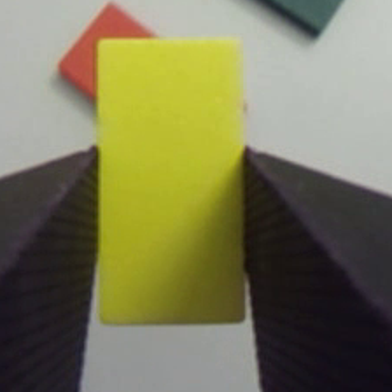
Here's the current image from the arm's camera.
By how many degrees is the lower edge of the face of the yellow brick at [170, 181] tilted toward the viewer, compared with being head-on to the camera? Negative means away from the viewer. -3
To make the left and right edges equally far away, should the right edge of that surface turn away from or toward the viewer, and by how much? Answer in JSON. {"turn": "none", "degrees": 0}
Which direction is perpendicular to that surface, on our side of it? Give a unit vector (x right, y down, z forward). (0.03, 0.08, -1.00)
